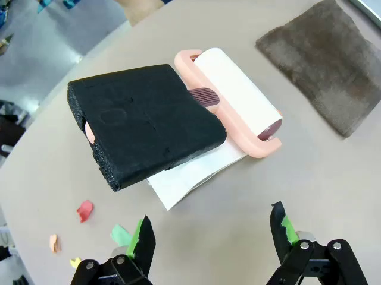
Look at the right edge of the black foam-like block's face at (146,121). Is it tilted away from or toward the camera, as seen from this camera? away from the camera
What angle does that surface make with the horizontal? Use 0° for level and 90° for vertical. 39°
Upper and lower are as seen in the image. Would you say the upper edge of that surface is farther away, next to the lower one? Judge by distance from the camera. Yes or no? yes
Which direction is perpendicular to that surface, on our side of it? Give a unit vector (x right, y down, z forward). (0.37, -0.51, -0.78)
